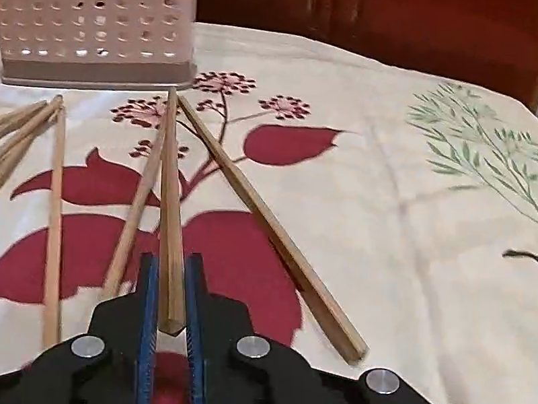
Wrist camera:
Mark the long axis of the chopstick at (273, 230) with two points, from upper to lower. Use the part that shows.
(181, 101) and (360, 359)
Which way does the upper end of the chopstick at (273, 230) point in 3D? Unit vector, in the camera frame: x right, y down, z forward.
[-0.45, -0.59, 0.67]
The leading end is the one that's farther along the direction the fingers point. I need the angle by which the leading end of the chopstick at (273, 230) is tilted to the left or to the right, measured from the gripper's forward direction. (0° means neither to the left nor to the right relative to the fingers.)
To the left by 16 degrees.
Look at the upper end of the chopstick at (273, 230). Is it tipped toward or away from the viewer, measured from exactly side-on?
Away from the viewer.
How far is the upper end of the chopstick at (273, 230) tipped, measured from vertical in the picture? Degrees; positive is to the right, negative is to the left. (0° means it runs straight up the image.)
-35
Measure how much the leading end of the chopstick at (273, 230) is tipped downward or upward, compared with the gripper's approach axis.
Upward by 18 degrees.
